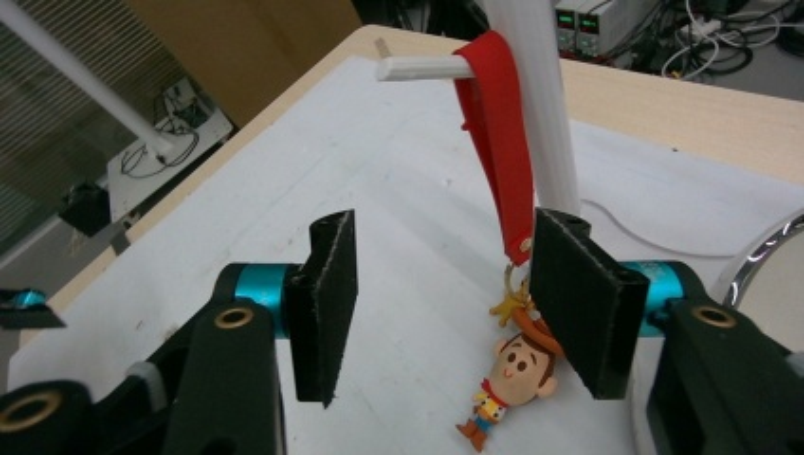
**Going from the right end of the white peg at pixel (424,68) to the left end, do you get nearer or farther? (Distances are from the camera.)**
Nearer.

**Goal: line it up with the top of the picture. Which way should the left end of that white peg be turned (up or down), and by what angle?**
Turn it 3° up.

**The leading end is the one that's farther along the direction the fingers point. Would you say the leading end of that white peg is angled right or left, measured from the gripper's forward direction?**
Right.

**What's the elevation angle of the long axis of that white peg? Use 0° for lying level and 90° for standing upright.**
35°.

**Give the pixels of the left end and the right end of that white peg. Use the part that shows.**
(376,71) and (473,66)

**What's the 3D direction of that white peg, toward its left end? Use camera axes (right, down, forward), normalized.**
(-0.80, 0.25, -0.55)

